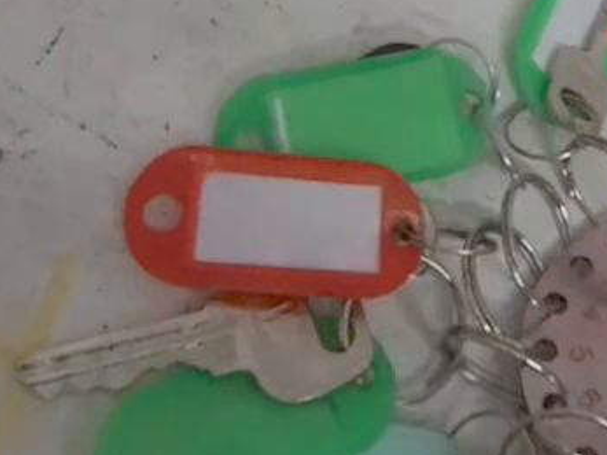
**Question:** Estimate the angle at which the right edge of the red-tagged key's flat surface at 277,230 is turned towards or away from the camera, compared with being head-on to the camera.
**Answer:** away by 6 degrees

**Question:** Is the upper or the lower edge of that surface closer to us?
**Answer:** lower

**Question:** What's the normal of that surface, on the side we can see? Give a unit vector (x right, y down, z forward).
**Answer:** [0.12, -0.14, -0.98]

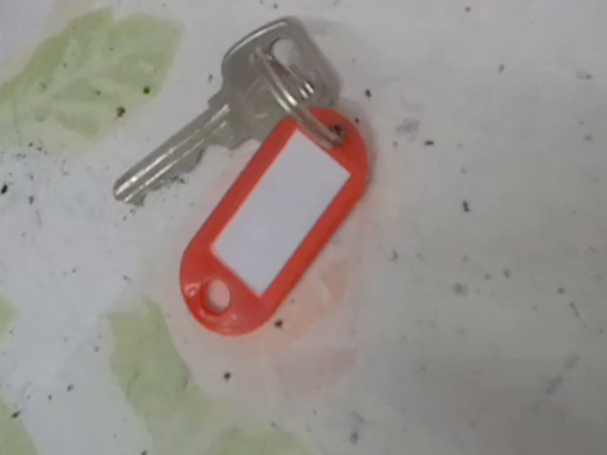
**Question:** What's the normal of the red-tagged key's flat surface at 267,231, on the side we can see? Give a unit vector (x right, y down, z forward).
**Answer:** [-0.22, -0.05, -0.97]

